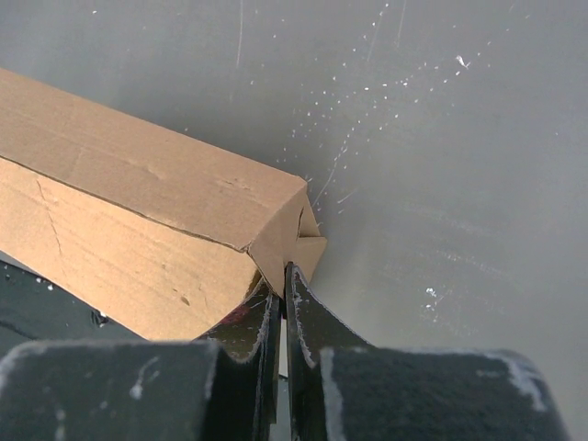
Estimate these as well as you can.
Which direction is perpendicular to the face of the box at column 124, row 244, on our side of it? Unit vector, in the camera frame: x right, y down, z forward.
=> x=-0.33, y=0.16, z=-0.93
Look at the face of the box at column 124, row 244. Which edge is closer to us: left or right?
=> the right edge
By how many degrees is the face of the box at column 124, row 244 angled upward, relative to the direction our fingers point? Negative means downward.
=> 39
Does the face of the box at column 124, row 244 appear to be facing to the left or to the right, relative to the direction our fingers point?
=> to the left
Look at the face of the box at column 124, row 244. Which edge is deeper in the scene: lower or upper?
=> the lower edge
